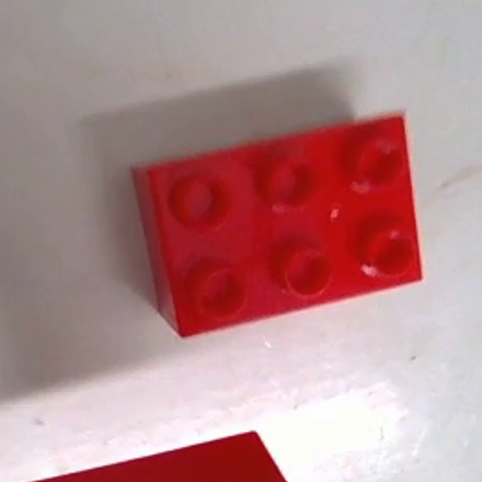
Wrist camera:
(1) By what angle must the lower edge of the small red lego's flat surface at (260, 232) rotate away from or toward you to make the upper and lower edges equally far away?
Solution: turn it 5° toward me
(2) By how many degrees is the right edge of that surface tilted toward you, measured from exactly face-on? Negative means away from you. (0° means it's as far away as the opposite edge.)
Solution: -18
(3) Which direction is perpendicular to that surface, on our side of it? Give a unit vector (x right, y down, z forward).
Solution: (0.29, 0.09, -0.95)
